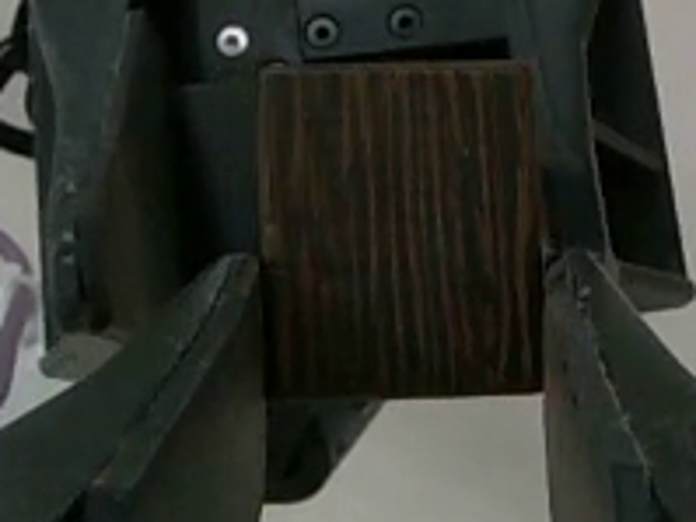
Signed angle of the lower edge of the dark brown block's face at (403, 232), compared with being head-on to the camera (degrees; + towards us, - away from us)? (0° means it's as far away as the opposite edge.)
0
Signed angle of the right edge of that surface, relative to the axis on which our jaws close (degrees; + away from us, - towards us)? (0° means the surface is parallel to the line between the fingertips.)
0
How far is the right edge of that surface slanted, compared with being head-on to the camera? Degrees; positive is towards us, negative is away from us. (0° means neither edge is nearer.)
2
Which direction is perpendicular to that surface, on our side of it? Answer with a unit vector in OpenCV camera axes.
[-0.08, 0.02, -1.00]
